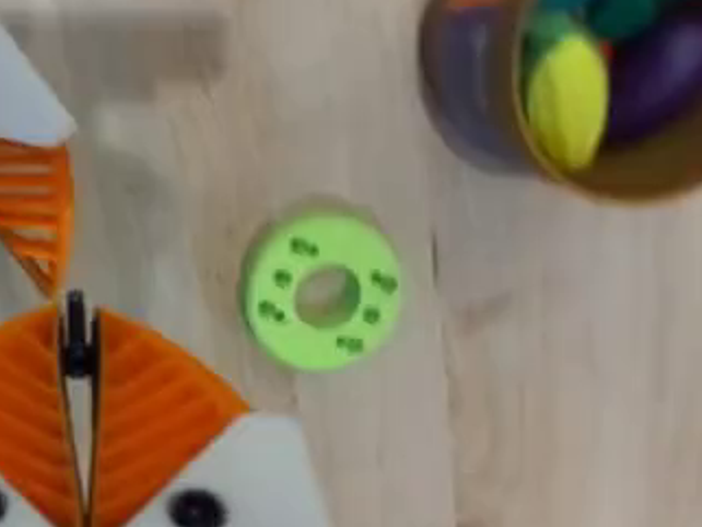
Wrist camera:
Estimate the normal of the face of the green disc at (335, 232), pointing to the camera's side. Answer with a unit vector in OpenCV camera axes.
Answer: x=0.39, y=0.25, z=-0.88
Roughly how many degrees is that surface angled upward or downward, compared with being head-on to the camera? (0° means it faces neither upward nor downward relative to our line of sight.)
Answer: down by 13°
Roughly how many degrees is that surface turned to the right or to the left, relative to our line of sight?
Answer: right by 23°
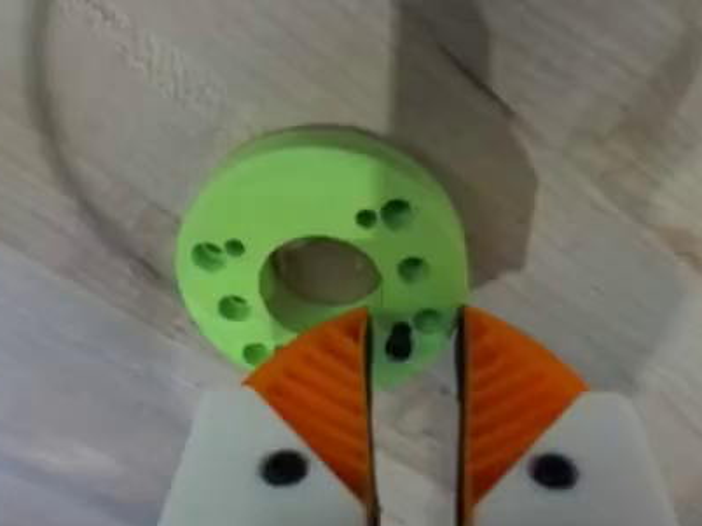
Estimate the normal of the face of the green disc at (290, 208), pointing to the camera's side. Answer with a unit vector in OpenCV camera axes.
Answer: x=-0.09, y=0.51, z=-0.86
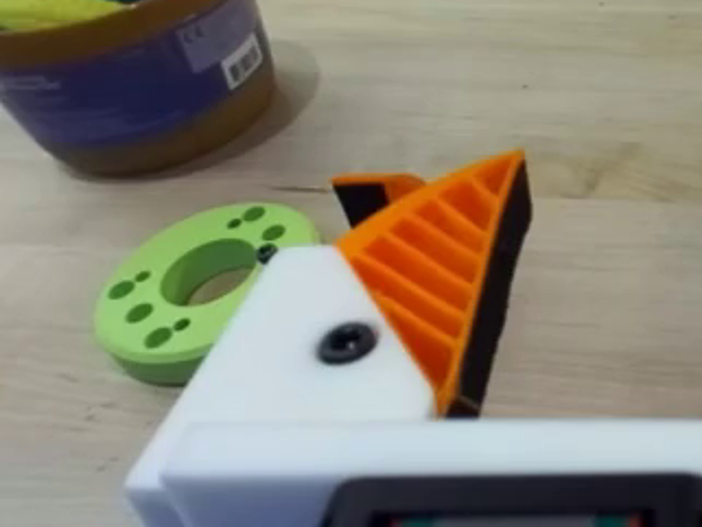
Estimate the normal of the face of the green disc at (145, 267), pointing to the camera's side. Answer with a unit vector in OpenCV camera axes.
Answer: x=-0.30, y=-0.67, z=-0.68
